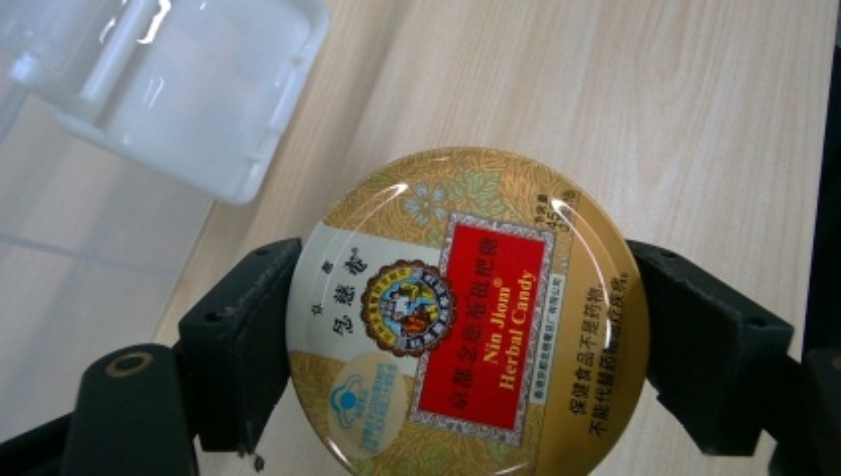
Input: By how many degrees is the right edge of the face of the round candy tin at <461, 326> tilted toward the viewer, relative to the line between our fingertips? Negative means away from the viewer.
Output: 2
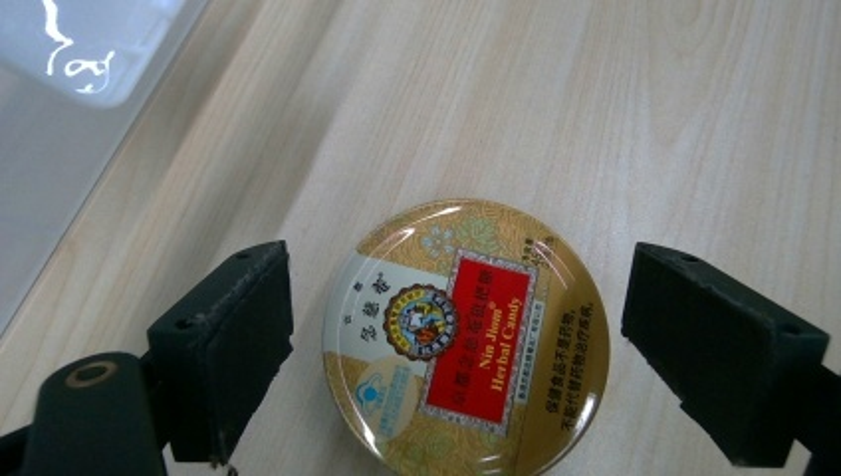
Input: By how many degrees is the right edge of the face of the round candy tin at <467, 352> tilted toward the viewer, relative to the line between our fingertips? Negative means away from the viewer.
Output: -2
